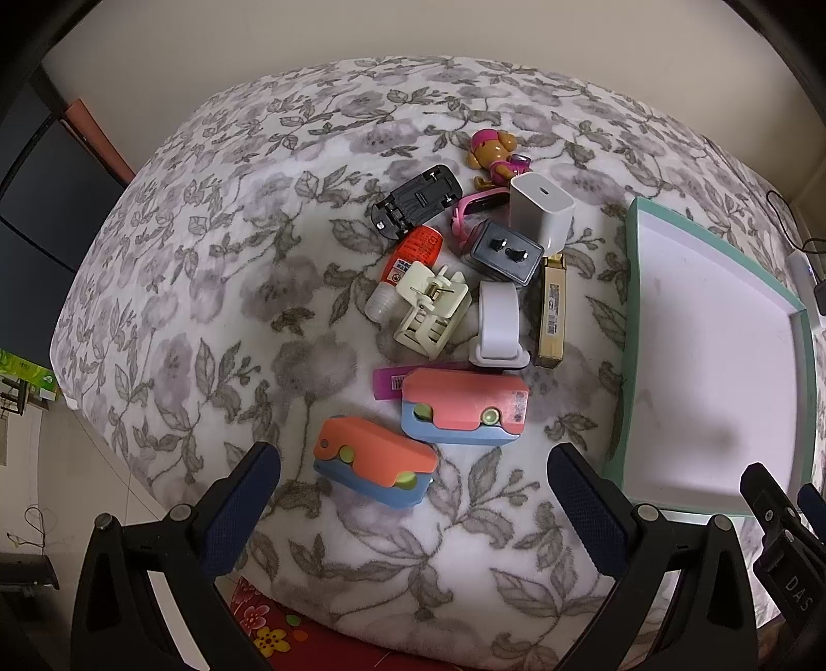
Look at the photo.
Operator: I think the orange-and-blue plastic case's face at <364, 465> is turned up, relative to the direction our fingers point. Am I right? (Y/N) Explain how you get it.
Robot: Normal (right, down, forward): x=-0.19, y=-0.17, z=-0.97
Fingers: x=-0.01, y=-0.21, z=0.98
Result: Y
